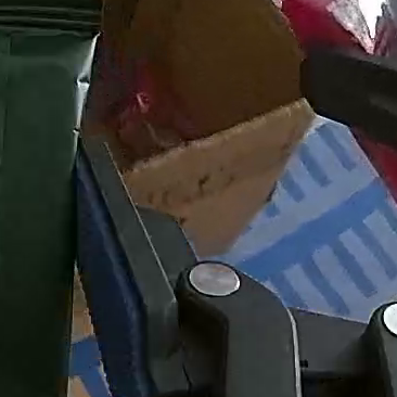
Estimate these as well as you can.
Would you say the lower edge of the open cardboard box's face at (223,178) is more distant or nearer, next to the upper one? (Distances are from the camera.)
More distant.

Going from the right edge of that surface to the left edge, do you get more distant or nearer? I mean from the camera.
Nearer.

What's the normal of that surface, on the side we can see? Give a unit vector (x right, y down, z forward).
[0.50, 0.81, -0.32]

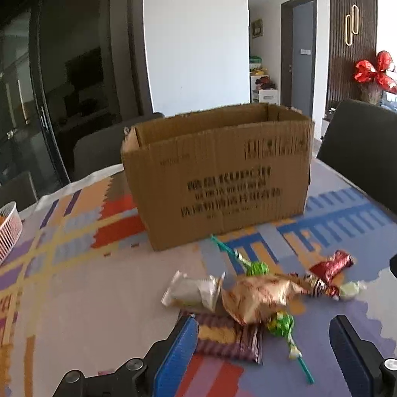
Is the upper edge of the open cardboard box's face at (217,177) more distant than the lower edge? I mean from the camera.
No.

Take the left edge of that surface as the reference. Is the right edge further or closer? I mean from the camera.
Further.

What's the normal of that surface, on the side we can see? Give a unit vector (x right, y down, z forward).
[0.14, 0.51, -0.85]

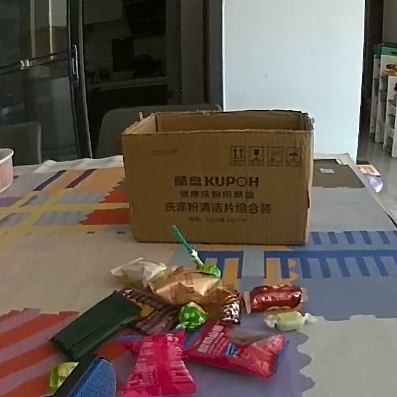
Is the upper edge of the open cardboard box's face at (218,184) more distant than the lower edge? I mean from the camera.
No.

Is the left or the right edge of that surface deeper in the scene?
The left edge.

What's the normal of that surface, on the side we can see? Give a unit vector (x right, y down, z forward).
[-0.20, 0.40, -0.89]

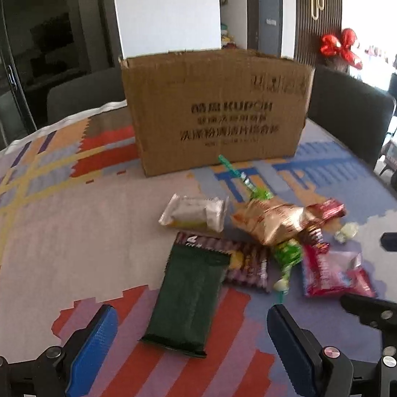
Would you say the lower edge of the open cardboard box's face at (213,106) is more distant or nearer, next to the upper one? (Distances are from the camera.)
More distant.

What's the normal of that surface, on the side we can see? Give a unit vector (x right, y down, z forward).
[0.24, 0.67, -0.71]

